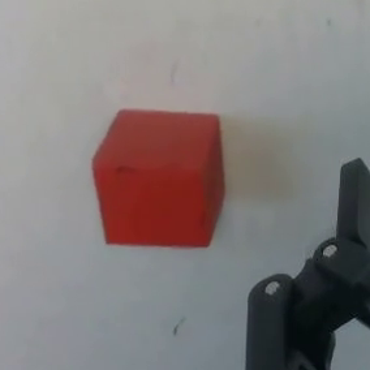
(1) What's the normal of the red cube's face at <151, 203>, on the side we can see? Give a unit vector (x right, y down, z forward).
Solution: [-0.20, 0.56, -0.80]
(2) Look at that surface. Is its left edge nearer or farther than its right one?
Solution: farther
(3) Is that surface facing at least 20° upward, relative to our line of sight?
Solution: no
